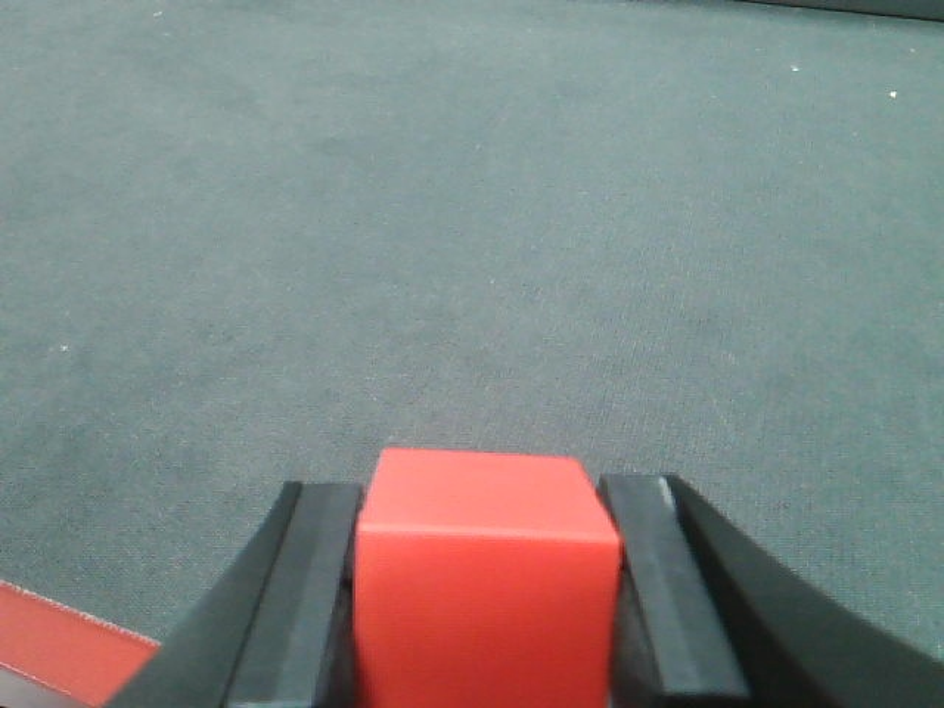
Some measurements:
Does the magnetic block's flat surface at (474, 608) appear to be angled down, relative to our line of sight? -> Yes.
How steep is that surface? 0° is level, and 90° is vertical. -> 57°.
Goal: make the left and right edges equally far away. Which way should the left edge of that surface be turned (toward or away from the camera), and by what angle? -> Turn it 4° away from the camera.
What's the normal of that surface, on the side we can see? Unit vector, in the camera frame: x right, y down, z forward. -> x=0.06, y=0.20, z=-0.98
